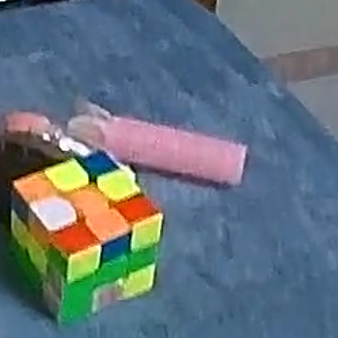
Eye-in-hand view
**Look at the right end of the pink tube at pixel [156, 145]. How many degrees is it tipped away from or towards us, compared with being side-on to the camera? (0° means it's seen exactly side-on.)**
4 deg away from us

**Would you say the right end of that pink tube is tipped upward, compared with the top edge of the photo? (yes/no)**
no

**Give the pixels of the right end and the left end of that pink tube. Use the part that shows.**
[243, 171] and [68, 122]

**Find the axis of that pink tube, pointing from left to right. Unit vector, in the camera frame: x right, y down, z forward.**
[0.96, 0.26, 0.08]

